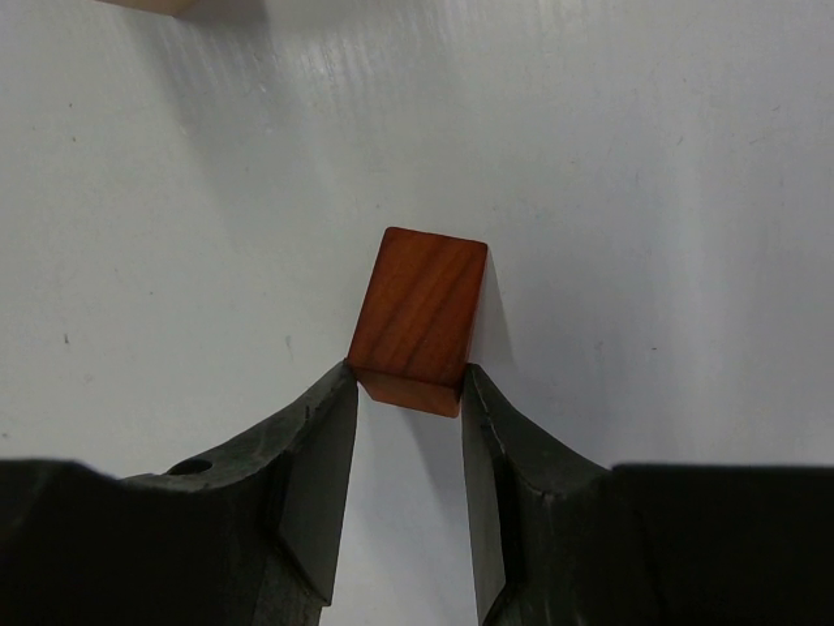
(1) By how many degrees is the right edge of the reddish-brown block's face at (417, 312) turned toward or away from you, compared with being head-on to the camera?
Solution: Toward by 9 degrees.
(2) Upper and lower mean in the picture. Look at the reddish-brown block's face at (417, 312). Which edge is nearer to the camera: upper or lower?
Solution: Lower.
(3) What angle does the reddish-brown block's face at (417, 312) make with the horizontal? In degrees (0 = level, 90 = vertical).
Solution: 36 degrees.
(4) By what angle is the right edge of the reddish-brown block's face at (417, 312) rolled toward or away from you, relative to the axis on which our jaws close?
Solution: Toward by 7 degrees.
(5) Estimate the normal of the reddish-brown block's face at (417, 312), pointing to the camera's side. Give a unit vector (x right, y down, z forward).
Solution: x=-0.15, y=-0.21, z=-0.97
